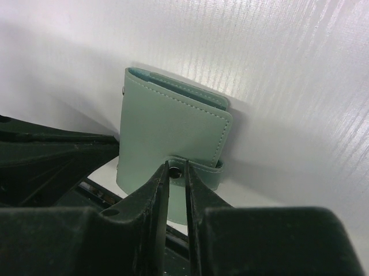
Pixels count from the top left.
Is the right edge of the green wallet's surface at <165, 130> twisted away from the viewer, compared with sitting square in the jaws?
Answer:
No.
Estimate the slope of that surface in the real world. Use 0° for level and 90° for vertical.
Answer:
2°.
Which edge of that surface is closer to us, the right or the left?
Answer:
Right.
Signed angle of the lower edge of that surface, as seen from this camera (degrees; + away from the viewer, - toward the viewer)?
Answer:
25
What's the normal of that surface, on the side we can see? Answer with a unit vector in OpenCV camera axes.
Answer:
[-0.42, 0.40, -0.82]
